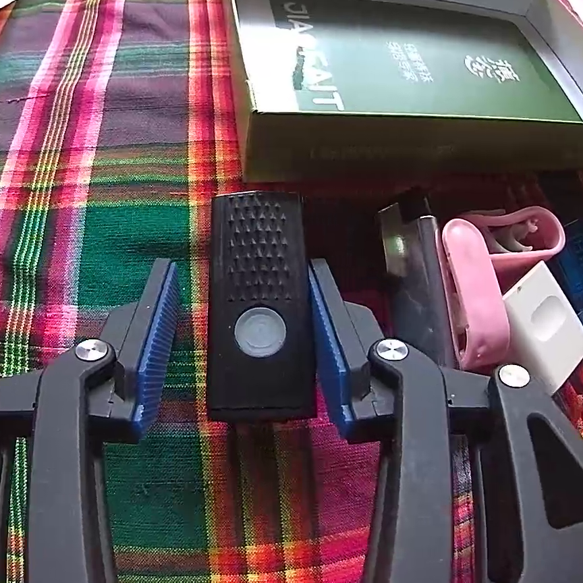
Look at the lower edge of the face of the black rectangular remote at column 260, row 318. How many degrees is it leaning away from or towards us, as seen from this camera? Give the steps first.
Normal (right, down, forward): x=0.06, y=-0.29, z=-0.95
Result: 13 degrees towards.
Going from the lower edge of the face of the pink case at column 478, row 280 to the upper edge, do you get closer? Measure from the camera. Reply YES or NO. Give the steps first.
Normal (right, down, forward): x=0.26, y=-0.35, z=-0.90
Result: NO
